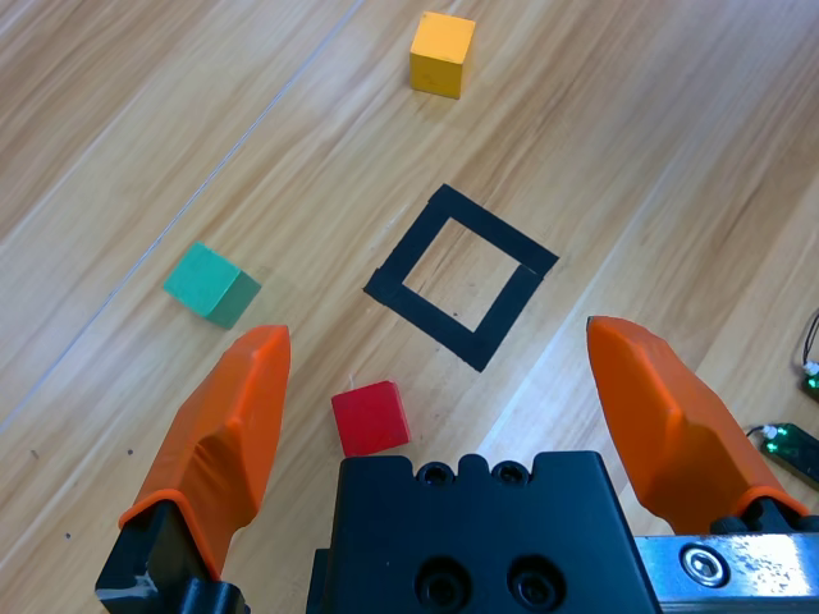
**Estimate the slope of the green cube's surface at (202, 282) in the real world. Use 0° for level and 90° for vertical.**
0 deg

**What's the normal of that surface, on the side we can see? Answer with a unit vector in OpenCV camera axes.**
x=-0.05, y=-0.22, z=-0.97

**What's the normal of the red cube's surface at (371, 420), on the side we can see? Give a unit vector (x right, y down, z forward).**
x=-0.04, y=-0.20, z=-0.98

